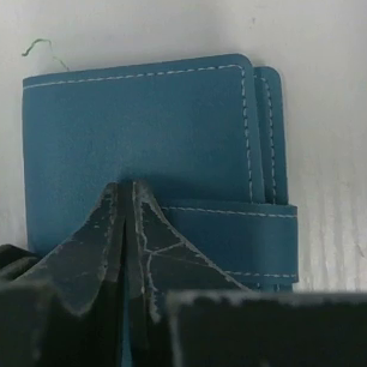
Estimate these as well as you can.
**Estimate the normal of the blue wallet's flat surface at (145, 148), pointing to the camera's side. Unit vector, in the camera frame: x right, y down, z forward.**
(-0.18, 0.04, -0.98)

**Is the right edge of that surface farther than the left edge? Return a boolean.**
false

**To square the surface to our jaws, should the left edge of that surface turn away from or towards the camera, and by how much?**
turn it 16 deg towards the camera

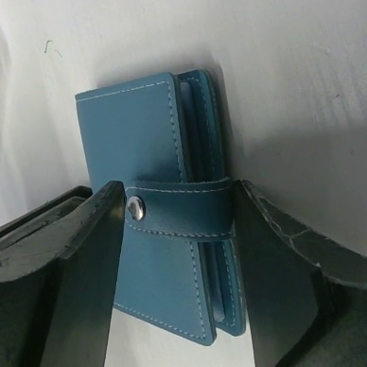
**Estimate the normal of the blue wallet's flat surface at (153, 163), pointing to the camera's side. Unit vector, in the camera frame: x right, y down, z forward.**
(-0.67, 0.22, -0.70)

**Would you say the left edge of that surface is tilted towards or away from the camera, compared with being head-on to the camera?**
away

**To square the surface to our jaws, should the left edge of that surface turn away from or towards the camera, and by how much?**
turn it 42 deg towards the camera

